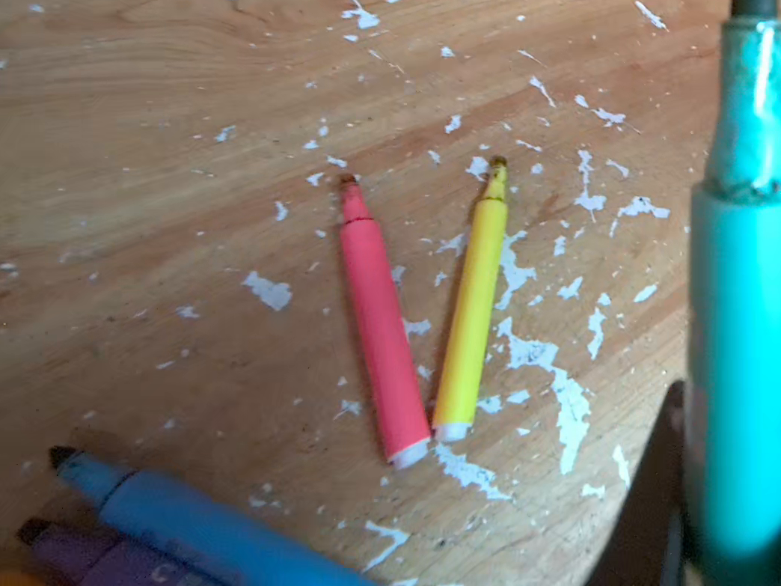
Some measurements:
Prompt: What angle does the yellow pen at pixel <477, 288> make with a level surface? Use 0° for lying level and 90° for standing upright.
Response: 1 degree.

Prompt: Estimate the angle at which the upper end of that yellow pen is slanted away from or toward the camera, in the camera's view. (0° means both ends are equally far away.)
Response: Away from the camera by 13 degrees.

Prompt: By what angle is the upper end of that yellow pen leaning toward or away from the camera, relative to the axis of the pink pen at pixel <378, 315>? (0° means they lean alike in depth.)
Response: 0 degrees.

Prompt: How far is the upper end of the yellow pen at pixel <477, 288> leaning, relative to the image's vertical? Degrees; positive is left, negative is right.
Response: -10

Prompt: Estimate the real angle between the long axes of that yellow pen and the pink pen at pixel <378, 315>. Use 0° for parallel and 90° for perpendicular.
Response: 25 degrees.

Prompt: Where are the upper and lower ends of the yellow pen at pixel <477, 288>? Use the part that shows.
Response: <500, 157> and <450, 441>

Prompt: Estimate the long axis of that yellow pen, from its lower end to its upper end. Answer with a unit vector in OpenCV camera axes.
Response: x=0.16, y=-0.97, z=0.20

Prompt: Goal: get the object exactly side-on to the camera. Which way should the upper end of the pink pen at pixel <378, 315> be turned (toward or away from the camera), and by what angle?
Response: Turn it toward the camera by 14 degrees.

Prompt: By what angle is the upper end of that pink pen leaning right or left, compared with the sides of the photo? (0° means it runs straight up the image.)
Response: Left by 12 degrees.

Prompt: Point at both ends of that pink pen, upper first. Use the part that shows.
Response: <347, 174> and <410, 465>

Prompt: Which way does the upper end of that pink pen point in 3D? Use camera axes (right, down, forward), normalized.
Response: x=-0.27, y=-0.93, z=0.25

